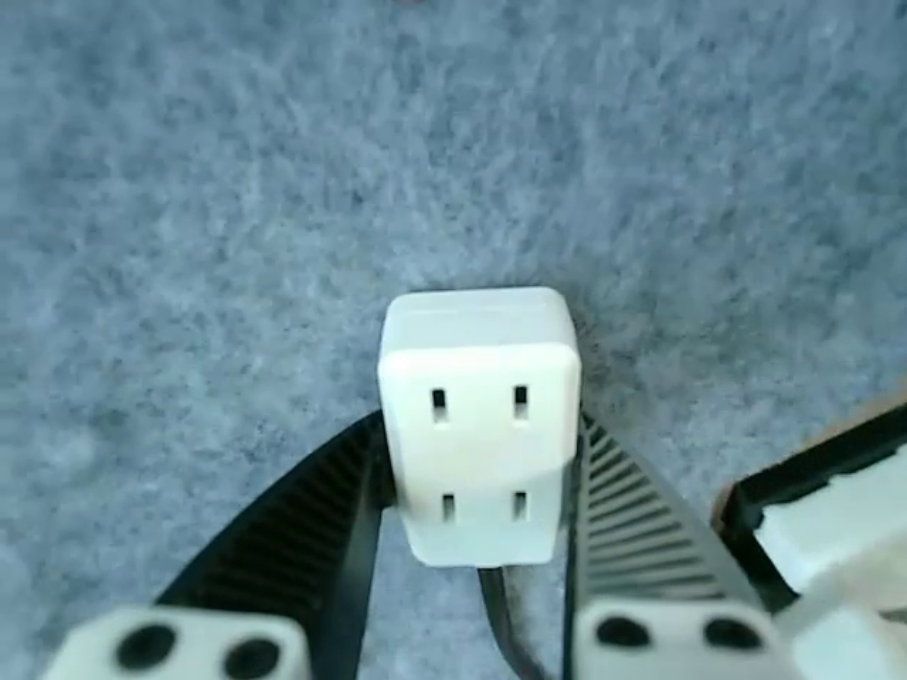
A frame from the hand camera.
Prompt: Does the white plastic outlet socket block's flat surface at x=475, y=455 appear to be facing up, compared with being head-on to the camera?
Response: No

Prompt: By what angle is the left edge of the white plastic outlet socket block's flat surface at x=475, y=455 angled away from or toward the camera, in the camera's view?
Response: Toward the camera by 3°

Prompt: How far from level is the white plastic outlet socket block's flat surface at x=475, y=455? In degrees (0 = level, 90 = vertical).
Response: 8°

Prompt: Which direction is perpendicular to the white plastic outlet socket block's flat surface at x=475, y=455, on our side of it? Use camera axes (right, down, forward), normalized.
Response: x=0.01, y=0.58, z=-0.81

